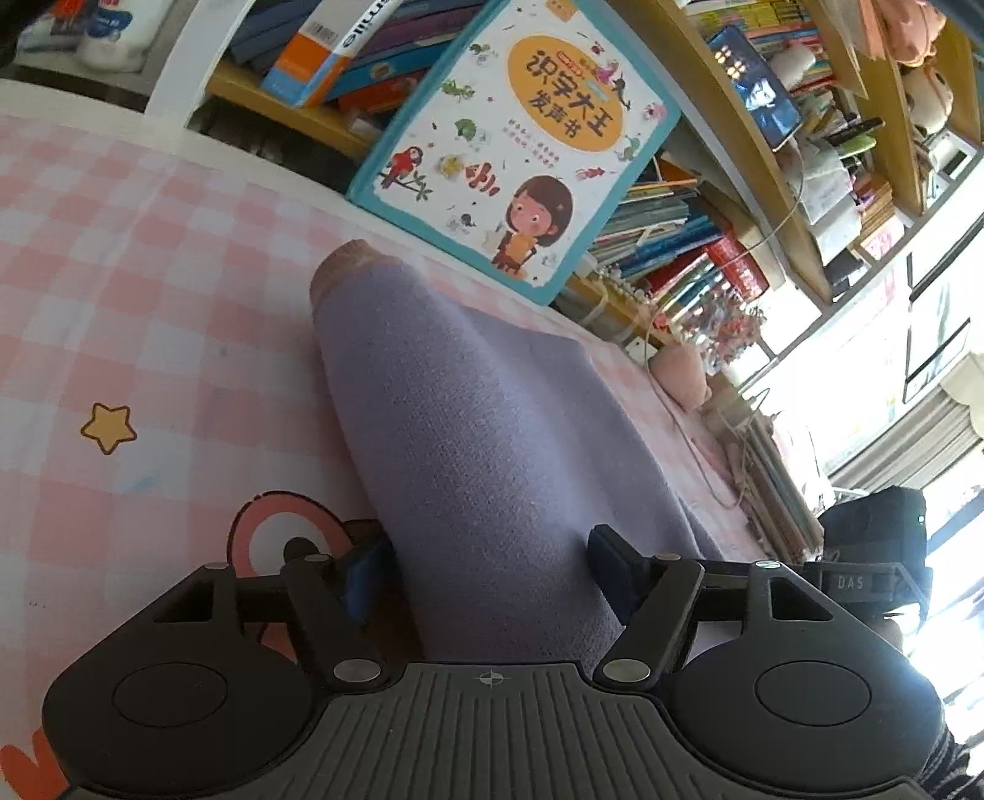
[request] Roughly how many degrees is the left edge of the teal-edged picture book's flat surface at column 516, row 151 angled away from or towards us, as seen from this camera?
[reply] 29 deg towards
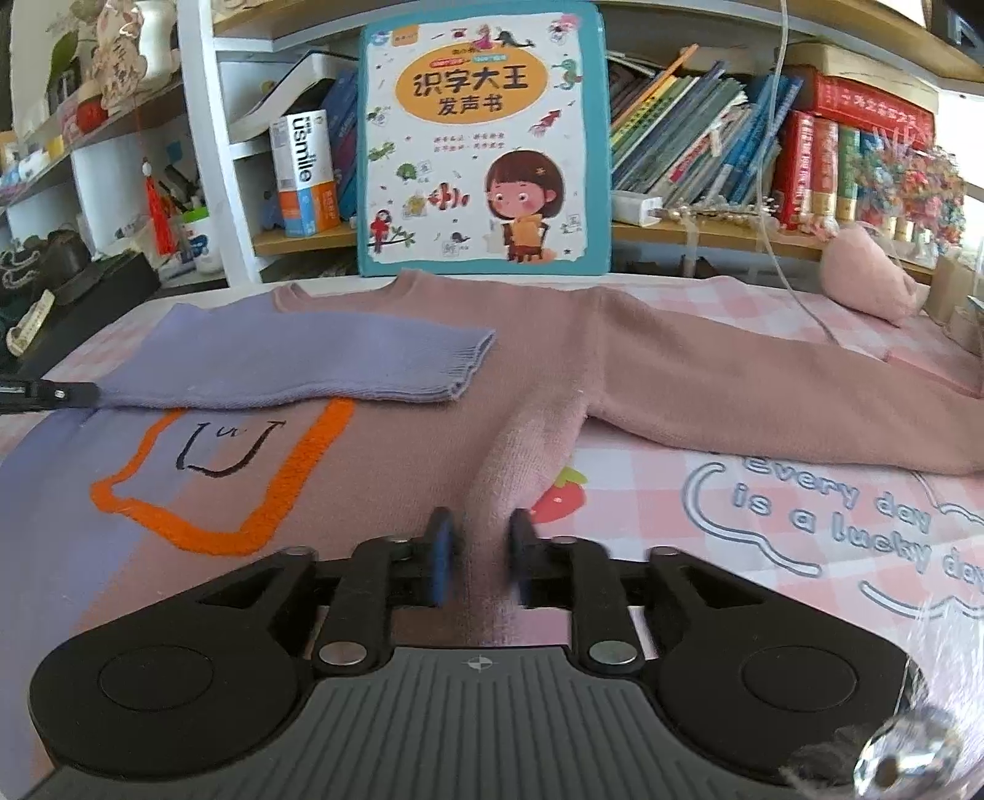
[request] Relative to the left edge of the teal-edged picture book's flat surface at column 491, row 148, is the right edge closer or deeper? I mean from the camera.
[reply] Closer
